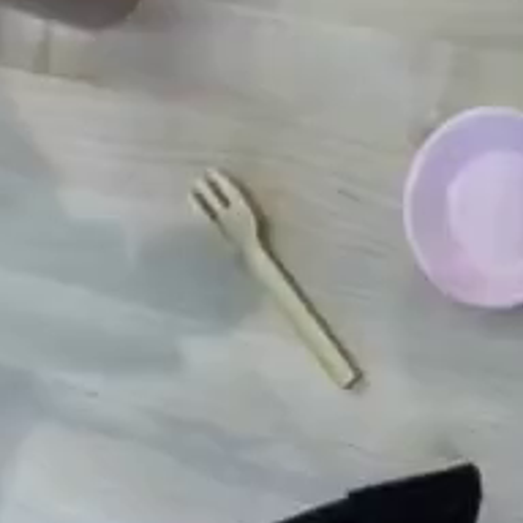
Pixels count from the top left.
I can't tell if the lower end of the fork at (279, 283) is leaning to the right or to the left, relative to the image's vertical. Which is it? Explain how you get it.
Ends: lower (351, 386); upper (202, 173)
Result: Right

